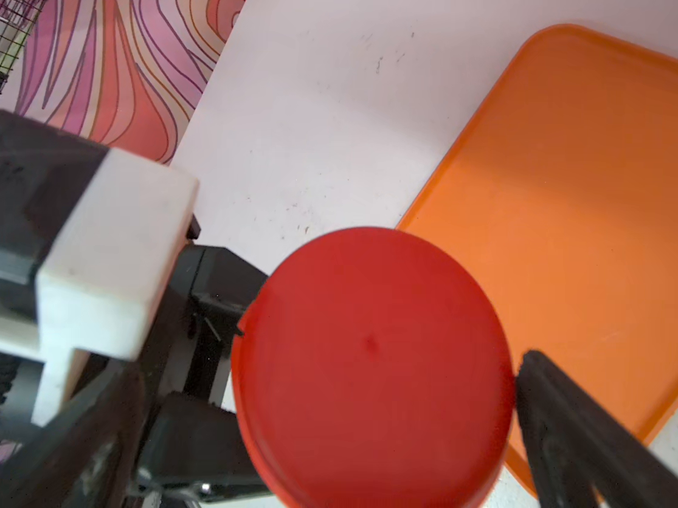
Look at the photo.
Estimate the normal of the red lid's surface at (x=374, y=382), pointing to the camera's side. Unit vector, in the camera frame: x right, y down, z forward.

[0.05, -0.36, -0.93]

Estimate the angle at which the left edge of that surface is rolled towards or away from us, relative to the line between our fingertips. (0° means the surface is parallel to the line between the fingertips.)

towards by 2°

